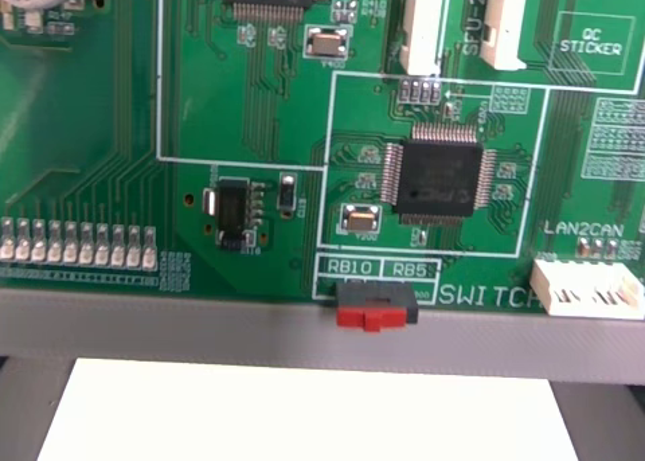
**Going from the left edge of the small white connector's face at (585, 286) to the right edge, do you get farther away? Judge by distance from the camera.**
yes

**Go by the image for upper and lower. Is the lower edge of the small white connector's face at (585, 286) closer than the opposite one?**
yes

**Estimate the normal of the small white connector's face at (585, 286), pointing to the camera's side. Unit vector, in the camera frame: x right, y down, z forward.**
(0.14, -0.40, -0.90)

